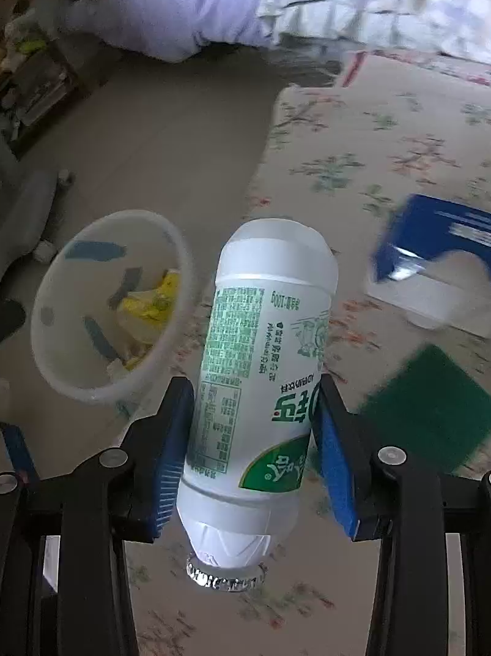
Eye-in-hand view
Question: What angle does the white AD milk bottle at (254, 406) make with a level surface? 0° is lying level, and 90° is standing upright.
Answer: 10°.

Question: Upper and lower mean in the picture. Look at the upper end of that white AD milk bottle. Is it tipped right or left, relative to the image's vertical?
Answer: Right.

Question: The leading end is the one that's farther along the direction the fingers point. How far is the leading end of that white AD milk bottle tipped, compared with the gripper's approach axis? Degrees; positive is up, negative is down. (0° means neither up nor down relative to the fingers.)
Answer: 62

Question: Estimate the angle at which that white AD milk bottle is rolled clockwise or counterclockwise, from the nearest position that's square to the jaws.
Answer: Clockwise by 11°.

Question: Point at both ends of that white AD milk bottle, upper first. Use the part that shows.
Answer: (285, 219) and (220, 589)

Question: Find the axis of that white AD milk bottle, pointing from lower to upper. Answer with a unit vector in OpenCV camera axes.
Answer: x=0.17, y=-0.98, z=0.12

